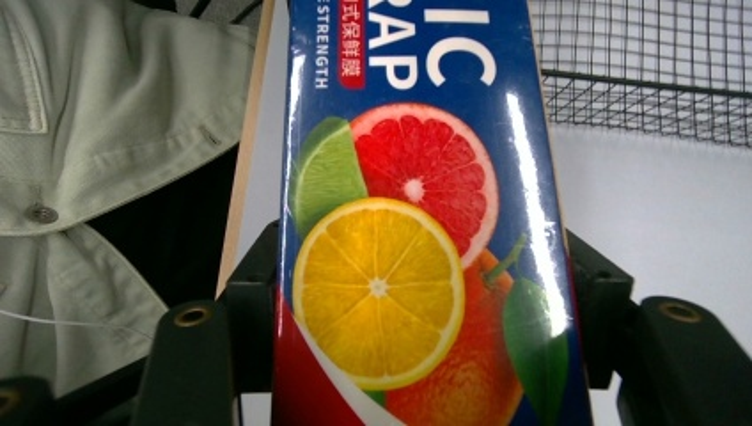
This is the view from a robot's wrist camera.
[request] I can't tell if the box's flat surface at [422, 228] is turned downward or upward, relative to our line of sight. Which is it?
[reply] up
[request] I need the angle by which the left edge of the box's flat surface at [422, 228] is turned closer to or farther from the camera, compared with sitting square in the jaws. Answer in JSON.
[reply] {"direction": "farther", "degrees": 1}
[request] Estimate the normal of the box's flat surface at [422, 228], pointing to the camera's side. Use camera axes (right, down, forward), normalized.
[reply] x=-0.02, y=-0.26, z=-0.97
